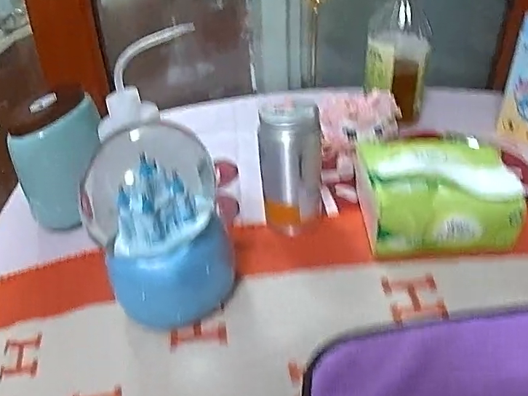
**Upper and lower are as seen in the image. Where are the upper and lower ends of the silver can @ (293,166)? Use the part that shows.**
(292,99) and (295,234)

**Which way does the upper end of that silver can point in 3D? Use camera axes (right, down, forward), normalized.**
(-0.08, -0.89, -0.45)

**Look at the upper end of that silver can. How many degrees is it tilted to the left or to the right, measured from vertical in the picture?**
1° to the left

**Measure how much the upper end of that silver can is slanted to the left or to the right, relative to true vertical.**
1° to the right

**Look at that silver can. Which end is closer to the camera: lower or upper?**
the upper end

